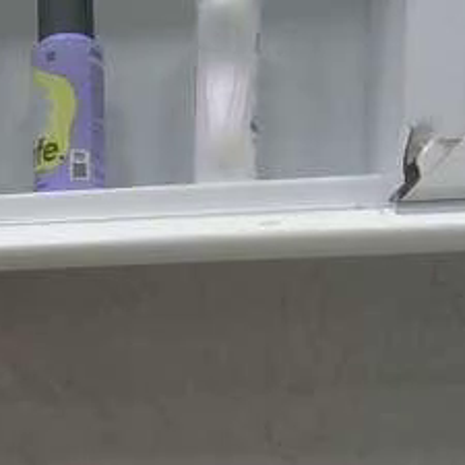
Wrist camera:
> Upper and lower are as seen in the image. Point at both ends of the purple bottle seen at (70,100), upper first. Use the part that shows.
(66,0) and (73,190)
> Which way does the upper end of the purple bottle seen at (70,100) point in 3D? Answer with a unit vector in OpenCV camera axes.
(-0.05, -0.97, 0.26)
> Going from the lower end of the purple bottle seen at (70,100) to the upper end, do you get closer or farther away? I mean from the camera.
farther away
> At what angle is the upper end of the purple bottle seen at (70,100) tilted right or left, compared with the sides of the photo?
2° left
